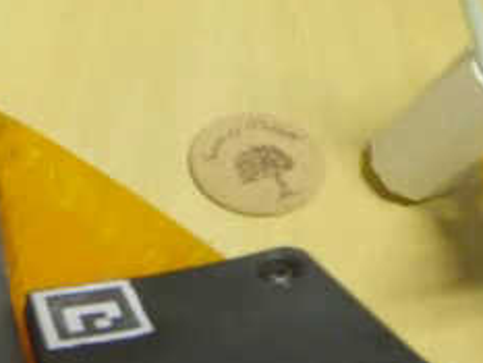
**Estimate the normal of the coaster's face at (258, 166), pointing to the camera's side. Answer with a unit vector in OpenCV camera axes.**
[0.35, -0.53, -0.77]

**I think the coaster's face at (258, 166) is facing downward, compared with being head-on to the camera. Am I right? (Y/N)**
N

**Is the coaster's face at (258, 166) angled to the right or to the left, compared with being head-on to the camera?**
To the right

